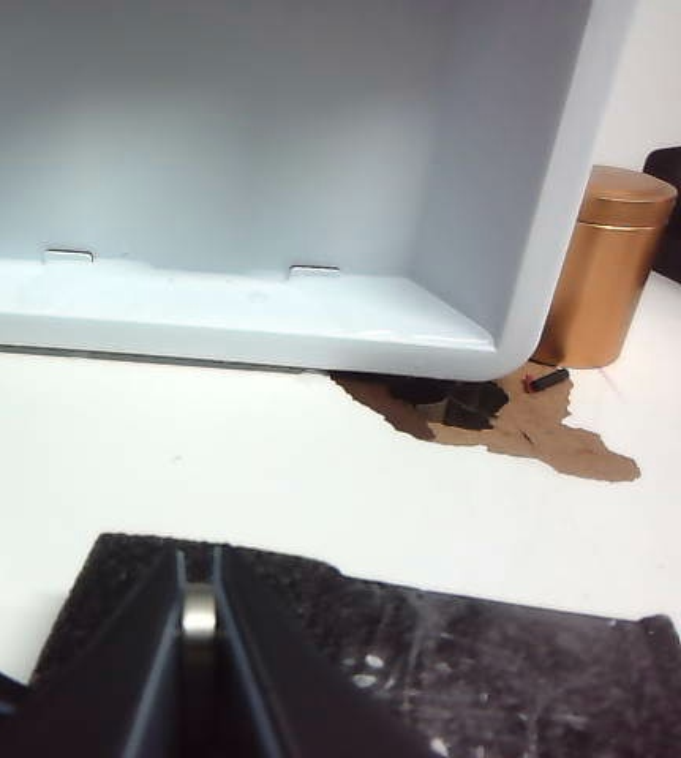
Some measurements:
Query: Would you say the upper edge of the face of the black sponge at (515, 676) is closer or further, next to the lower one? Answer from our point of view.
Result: Further.
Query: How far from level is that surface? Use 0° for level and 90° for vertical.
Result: 2 deg.
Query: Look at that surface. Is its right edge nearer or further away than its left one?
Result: Further away.
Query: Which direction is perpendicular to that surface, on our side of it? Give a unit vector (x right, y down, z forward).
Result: [0.12, -0.84, -0.52]
